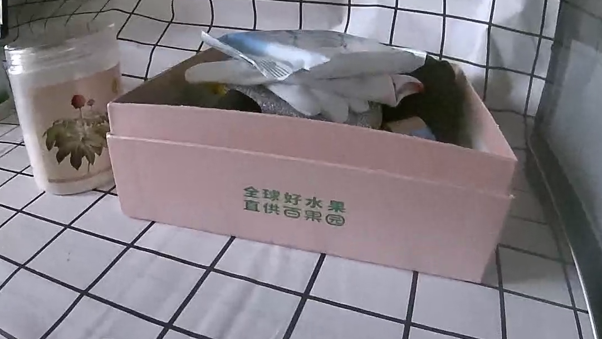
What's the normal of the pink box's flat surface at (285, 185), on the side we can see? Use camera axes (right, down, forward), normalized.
x=-0.19, y=0.48, z=-0.86

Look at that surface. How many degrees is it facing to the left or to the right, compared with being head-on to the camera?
left by 15 degrees

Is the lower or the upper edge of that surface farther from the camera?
lower

